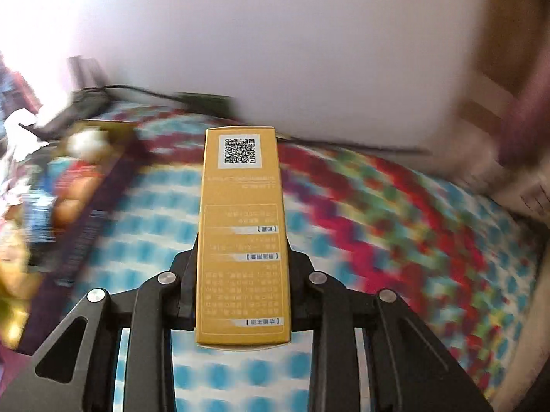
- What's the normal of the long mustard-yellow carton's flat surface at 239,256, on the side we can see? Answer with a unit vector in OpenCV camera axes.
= (0.09, -0.44, -0.89)
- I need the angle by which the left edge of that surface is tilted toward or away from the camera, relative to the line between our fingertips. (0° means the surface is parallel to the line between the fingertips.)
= away by 2°
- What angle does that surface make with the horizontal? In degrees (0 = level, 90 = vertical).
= 9°
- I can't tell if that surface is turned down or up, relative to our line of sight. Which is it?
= up
